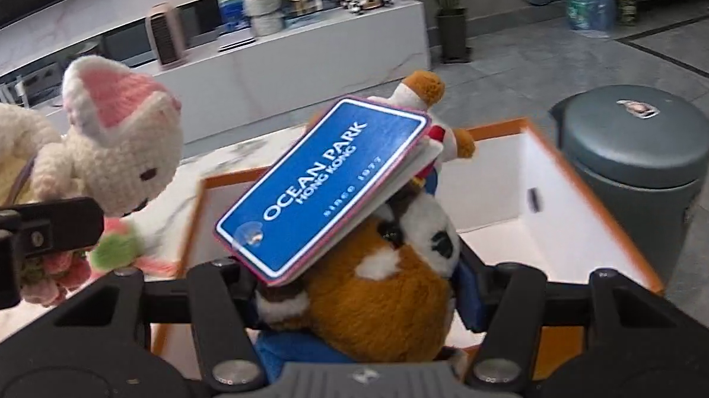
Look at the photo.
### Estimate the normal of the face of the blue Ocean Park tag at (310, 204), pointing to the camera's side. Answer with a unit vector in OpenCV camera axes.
[-0.37, -0.54, -0.76]

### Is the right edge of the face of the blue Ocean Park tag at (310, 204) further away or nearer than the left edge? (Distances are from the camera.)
Nearer.

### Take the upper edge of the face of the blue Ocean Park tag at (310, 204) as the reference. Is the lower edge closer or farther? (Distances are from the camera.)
Closer.

